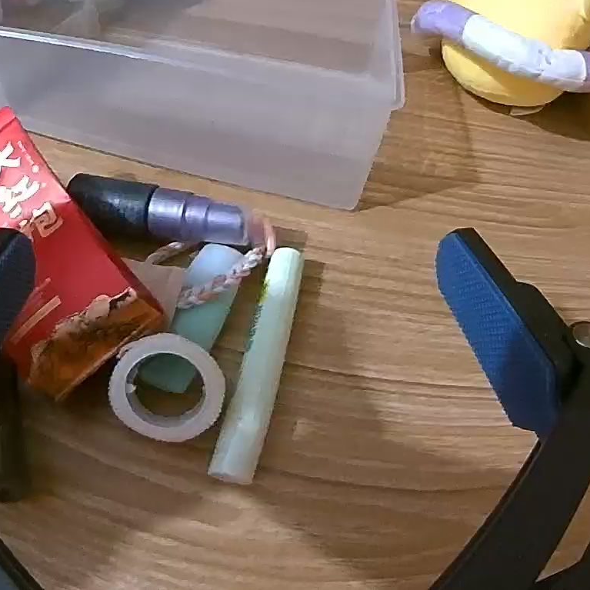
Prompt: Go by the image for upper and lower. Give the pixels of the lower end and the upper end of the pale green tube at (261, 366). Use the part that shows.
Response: (231, 482) and (287, 247)

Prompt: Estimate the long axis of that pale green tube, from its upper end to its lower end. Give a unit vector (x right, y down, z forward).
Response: (-0.14, 0.82, -0.56)

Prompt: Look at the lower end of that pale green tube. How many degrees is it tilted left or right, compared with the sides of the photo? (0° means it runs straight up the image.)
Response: left by 14°

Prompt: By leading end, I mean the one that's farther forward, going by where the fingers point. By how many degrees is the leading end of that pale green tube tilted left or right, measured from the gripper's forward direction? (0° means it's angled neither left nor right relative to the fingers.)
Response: right by 14°

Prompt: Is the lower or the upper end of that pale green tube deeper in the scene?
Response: upper

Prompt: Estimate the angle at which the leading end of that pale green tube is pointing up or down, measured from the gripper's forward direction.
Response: up by 18°

